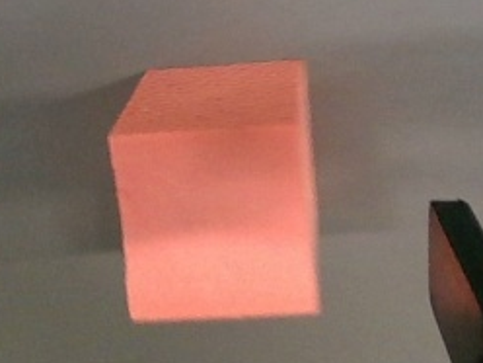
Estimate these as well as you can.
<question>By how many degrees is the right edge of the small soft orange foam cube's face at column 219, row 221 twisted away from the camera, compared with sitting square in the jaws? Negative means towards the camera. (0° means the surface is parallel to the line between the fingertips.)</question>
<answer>-4</answer>
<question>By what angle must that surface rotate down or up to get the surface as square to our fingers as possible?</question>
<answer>turn it up by 2°</answer>
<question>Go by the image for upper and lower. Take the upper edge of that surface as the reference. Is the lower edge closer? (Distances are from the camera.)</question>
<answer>no</answer>
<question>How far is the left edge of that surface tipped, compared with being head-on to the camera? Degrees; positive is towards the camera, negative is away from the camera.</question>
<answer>-7</answer>
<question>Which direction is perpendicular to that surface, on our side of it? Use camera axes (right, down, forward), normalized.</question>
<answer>(-0.08, 0.44, -0.89)</answer>
